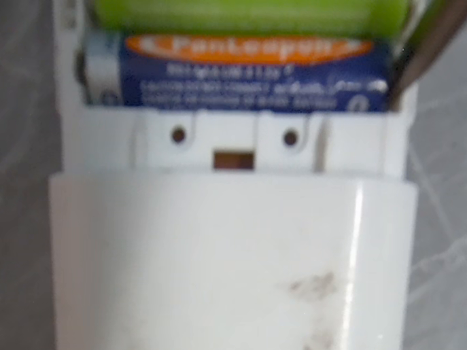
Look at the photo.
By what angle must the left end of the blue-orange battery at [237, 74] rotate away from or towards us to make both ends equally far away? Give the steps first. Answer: Ends: left [84, 72]; right [392, 75]
Axis, right to left (right, down, forward): [-1.00, -0.02, 0.01]
Result: 0 deg
